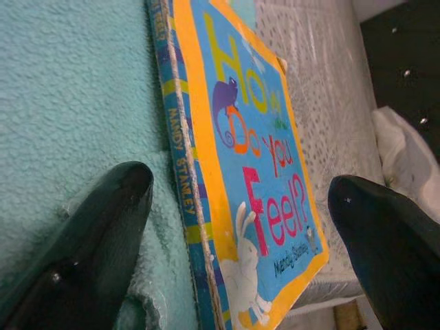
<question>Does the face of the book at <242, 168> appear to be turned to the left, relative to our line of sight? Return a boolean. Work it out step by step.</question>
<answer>Normal (right, down, forward): [0.85, -0.23, -0.48]
Result: false</answer>
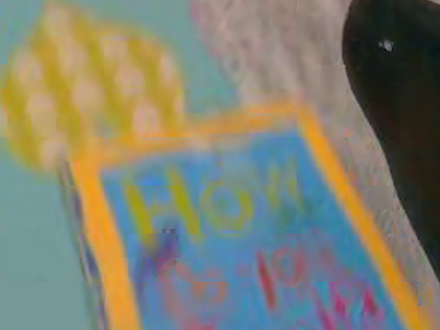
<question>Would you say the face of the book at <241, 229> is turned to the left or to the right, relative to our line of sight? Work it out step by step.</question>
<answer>Normal (right, down, forward): [0.15, -0.43, -0.89]
Result: right</answer>
